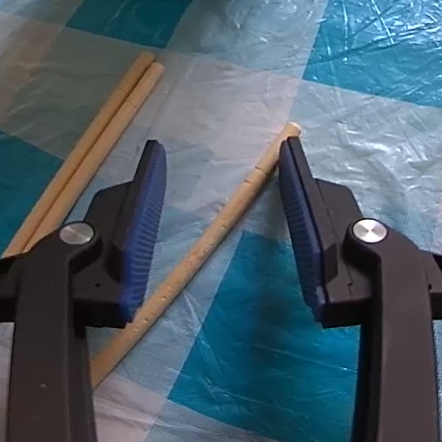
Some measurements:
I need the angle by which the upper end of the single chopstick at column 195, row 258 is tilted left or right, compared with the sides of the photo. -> 39 degrees right
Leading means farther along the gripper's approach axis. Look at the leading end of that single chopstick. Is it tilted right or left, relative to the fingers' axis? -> Right
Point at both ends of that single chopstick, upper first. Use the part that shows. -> column 296, row 124 and column 86, row 382
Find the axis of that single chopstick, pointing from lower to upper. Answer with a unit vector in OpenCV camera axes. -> x=0.60, y=-0.79, z=0.14
